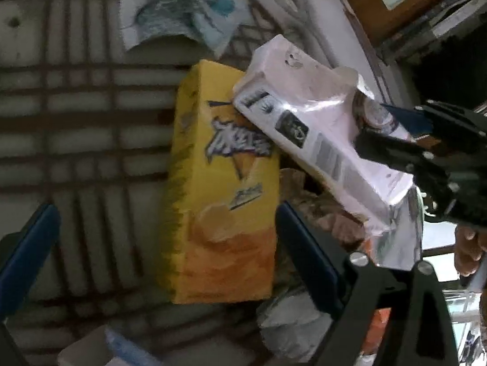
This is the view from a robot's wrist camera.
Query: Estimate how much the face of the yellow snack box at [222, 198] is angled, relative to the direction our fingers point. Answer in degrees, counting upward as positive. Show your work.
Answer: Normal (right, down, forward): [0.52, -0.12, -0.84]
Fingers: [-0.26, -0.45, 0.85]
Result: 34
